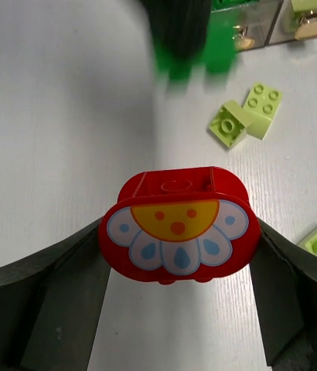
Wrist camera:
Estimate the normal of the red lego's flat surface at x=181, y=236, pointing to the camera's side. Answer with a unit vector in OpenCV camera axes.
(-0.12, 0.25, -0.96)
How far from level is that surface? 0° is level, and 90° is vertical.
27°
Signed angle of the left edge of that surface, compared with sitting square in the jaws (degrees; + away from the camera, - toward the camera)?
0
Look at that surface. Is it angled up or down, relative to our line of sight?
Down
